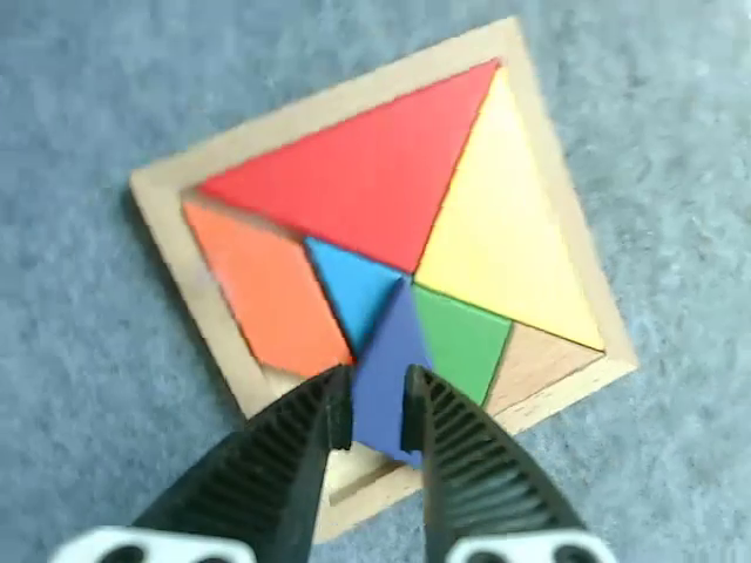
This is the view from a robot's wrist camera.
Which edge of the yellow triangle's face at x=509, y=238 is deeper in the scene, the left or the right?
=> The right edge
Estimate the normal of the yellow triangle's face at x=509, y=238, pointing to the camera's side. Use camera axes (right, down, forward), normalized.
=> [0.18, 0.07, -0.98]
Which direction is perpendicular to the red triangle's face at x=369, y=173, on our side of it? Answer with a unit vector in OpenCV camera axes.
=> [0.15, 0.05, -0.99]
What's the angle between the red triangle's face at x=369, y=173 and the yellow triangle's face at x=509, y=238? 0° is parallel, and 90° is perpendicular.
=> 2°
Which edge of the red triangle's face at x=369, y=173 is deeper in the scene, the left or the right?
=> The right edge
